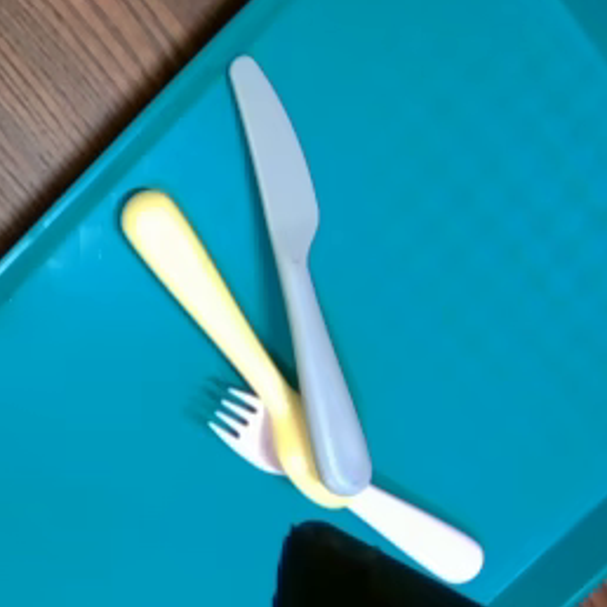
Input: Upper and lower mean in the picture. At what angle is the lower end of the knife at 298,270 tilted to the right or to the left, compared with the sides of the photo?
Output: Right by 12°
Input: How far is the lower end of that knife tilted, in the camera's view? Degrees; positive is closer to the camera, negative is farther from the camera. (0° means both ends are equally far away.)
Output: -16
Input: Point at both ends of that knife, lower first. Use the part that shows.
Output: 344,495 and 252,53
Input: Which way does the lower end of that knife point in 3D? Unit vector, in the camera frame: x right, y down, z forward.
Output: (0.17, 0.94, 0.29)
